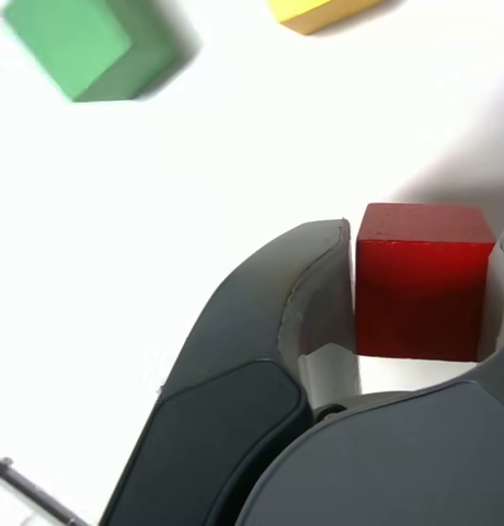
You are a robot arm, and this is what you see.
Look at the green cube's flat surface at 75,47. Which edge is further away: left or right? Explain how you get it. Normal (right, down, forward): x=-0.34, y=0.36, z=-0.87
Result: Left.
